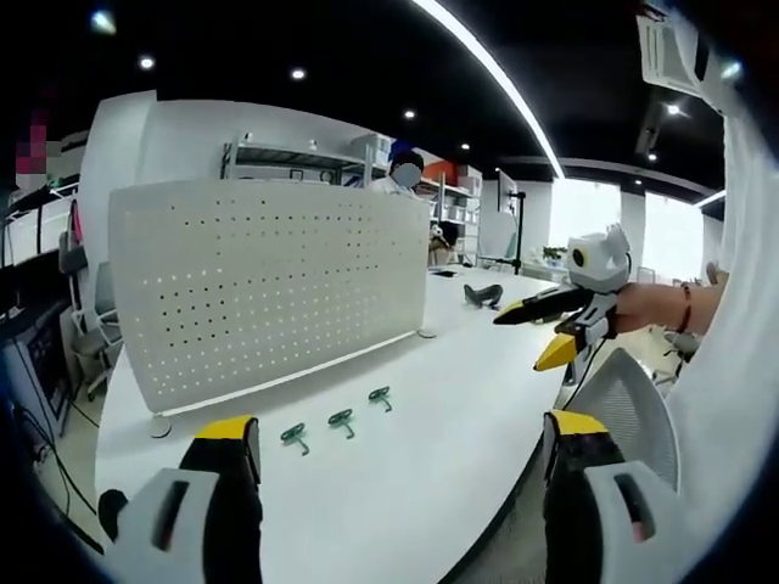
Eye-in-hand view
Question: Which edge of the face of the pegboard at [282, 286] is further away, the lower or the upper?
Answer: The lower edge.

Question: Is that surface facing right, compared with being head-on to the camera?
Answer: Yes.

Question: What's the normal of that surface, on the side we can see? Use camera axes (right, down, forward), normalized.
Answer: (0.71, 0.20, -0.68)

